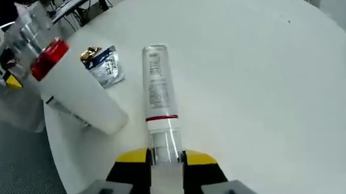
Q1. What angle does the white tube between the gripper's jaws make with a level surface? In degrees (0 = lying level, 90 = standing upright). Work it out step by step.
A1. Ends: upper 154,44; lower 169,163
Axis, lower to upper (right, down, forward): (-0.15, -0.93, 0.34)
Up: (-0.18, -0.52, -0.83)
Result: 13°

